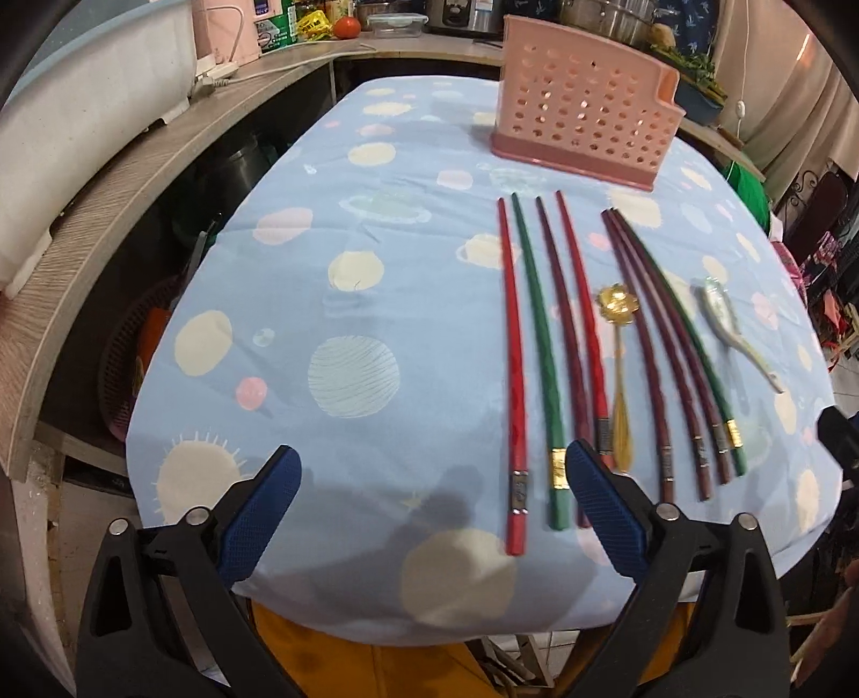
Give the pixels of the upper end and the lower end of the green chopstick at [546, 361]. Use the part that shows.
[513, 193] and [559, 530]
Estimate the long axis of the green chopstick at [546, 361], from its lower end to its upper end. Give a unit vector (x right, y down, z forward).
x=0.04, y=-0.87, z=0.49
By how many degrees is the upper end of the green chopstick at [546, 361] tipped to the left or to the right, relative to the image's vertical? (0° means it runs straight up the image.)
8 degrees left
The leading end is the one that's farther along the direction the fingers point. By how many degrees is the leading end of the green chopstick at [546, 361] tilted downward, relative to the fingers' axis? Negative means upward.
-45
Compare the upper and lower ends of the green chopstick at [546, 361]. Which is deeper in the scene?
upper
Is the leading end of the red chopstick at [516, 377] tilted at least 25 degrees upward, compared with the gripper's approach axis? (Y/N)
Y
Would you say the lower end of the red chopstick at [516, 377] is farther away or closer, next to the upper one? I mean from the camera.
closer
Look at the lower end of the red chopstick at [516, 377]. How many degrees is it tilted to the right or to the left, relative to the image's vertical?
2 degrees right
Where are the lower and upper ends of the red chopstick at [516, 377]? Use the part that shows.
[515, 555] and [500, 198]
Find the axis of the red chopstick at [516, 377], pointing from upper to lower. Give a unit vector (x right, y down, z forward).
x=-0.07, y=0.87, z=-0.48
